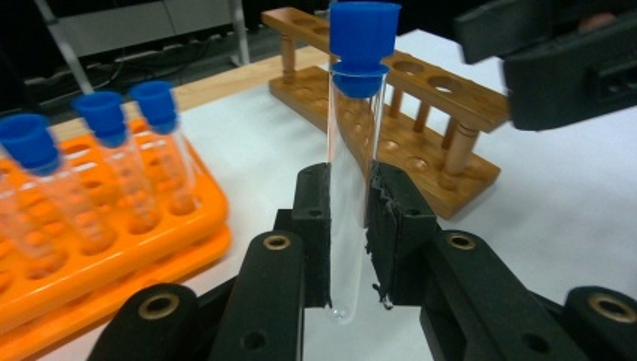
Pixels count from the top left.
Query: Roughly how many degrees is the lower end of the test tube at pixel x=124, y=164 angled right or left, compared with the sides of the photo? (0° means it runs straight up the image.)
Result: right by 23 degrees
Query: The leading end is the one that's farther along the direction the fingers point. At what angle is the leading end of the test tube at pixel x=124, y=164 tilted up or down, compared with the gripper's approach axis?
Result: down by 63 degrees
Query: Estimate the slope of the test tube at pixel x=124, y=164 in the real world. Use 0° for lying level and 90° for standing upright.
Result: 84 degrees
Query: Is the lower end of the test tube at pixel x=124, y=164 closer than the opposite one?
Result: no
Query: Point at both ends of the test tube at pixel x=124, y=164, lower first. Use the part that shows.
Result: x=152, y=229 and x=94, y=92
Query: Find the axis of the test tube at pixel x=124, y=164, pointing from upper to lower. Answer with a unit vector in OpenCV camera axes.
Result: [-0.10, 0.71, 0.70]
